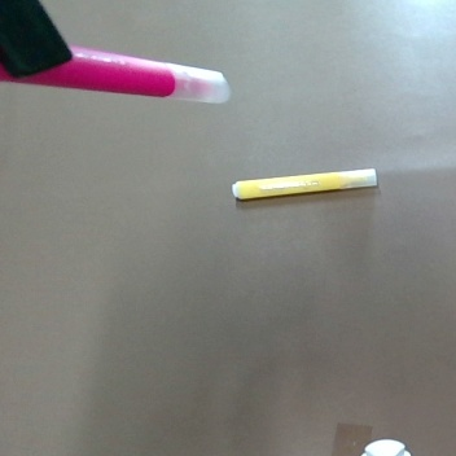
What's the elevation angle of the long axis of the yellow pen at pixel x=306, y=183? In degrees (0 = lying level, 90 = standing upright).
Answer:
1 degree
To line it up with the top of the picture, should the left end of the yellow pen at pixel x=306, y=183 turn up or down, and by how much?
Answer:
turn it up by 5 degrees
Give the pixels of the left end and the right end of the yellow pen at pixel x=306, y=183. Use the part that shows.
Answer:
x=233, y=190 and x=376, y=177
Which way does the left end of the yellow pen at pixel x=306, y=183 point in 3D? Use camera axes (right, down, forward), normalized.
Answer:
x=-0.98, y=0.13, z=0.17
